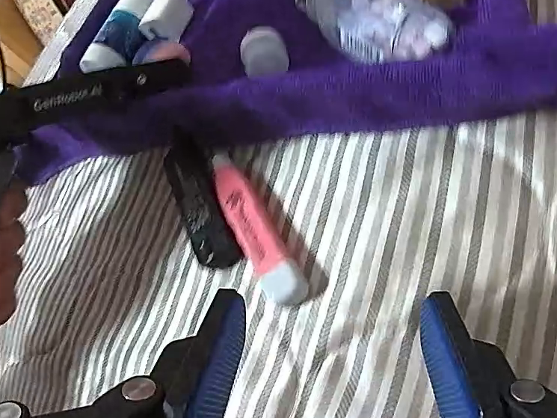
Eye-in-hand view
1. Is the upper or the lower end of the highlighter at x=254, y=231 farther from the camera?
the upper end
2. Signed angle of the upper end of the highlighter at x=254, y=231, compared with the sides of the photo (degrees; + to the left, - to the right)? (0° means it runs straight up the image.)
27
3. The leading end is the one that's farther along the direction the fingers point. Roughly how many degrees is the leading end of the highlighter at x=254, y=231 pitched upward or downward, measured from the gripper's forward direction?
30° upward
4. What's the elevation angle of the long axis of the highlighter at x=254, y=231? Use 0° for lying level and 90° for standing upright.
1°
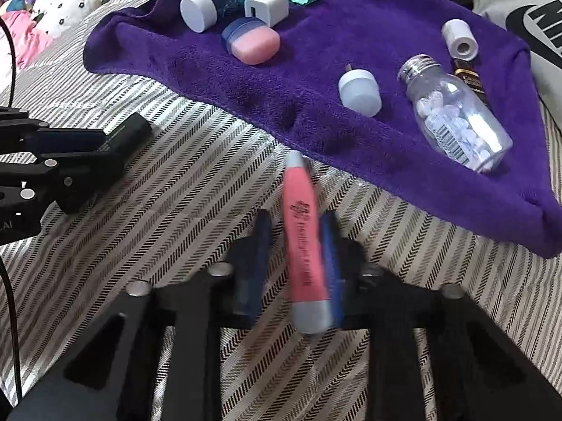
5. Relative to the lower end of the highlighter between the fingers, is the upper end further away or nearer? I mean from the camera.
further away
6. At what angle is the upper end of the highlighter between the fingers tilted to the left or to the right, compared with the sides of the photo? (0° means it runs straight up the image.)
6° to the left
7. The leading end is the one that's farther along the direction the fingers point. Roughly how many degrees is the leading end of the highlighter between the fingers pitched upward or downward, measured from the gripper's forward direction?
42° upward
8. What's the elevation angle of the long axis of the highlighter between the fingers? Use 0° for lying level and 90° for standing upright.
0°
